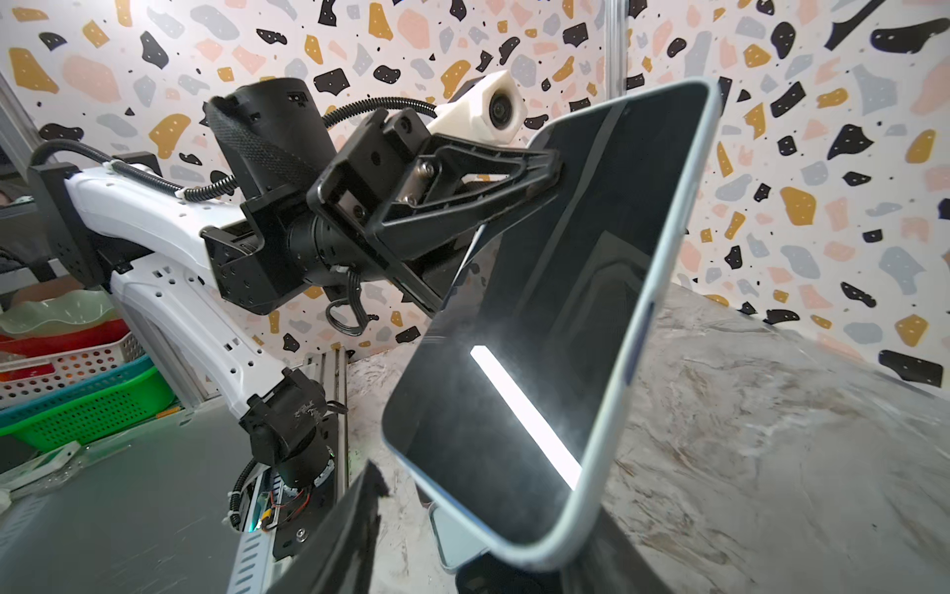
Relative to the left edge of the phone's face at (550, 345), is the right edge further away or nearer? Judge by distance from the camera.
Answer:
Nearer
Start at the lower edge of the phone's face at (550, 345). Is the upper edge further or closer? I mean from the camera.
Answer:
Further
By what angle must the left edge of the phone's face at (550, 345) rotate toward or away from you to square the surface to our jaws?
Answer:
Turn it 36° toward me
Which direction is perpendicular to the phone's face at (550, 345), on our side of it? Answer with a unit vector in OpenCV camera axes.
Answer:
(-0.58, -0.55, -0.60)
